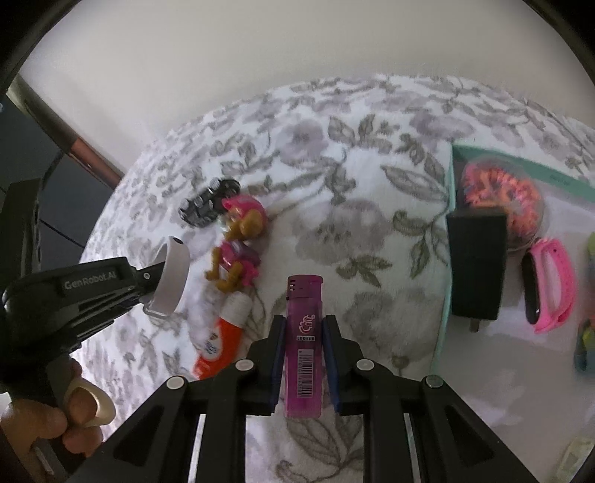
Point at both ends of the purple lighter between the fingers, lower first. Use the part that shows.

(305, 417) and (304, 274)

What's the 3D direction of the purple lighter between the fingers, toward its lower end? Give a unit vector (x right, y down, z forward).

[-0.01, 0.87, -0.49]

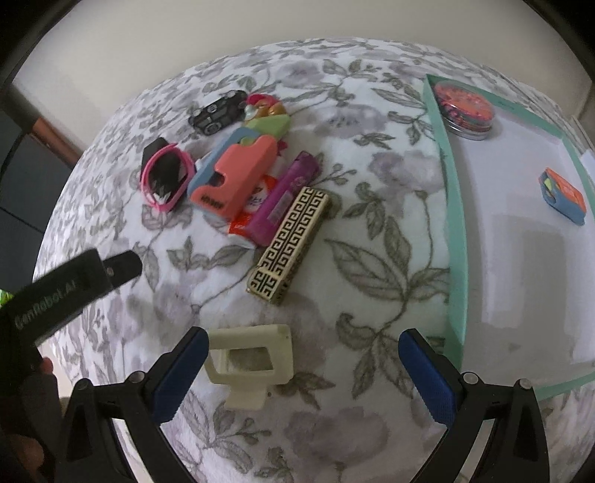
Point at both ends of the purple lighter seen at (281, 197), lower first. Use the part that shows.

(252, 241) and (312, 155)

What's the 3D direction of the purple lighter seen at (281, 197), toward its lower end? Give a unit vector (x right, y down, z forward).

[-0.46, 0.79, -0.40]

